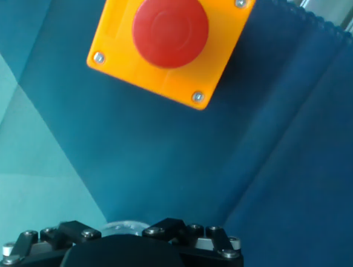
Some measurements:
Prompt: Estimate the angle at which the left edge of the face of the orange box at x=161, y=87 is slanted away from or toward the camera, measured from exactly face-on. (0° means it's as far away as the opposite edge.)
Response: 2 degrees toward the camera.

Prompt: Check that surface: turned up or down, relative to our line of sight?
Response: Down.

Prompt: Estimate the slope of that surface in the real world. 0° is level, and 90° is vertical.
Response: 1 degree.

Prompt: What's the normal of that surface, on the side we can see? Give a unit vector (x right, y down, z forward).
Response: (0.07, 0.28, -0.96)

